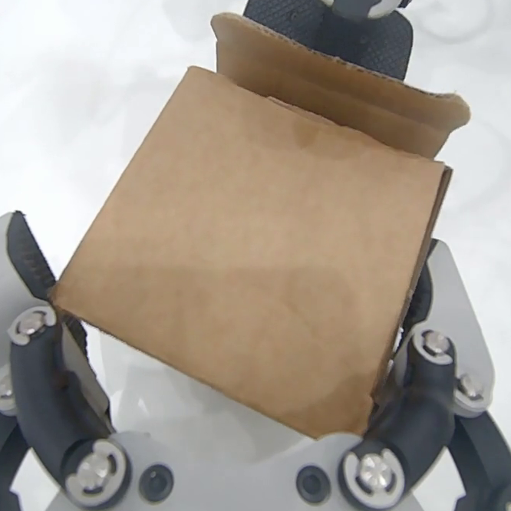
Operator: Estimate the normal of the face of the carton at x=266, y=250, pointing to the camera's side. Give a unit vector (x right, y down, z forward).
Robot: (0.08, -0.32, -0.95)
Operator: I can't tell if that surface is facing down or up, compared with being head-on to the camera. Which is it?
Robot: up
